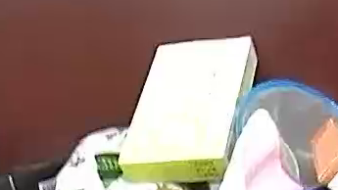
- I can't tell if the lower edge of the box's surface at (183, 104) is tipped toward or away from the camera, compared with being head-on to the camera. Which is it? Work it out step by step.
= Normal (right, down, forward): x=-0.33, y=-0.75, z=-0.58
Result: toward
